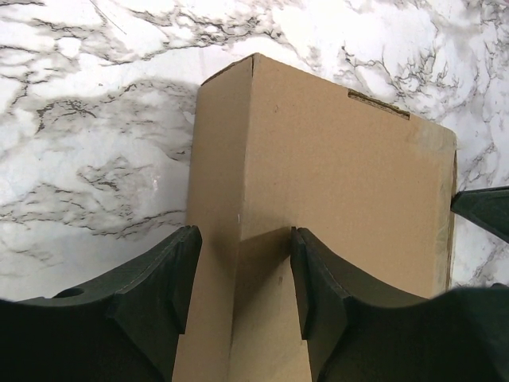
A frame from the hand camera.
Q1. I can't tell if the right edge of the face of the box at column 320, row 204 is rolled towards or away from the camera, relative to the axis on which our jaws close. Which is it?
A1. Away

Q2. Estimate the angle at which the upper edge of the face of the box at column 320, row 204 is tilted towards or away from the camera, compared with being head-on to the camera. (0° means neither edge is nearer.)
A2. 5 degrees towards

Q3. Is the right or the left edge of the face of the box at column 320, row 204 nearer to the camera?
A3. Left

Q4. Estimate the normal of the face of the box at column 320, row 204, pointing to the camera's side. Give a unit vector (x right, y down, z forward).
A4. [0.54, 0.02, -0.84]

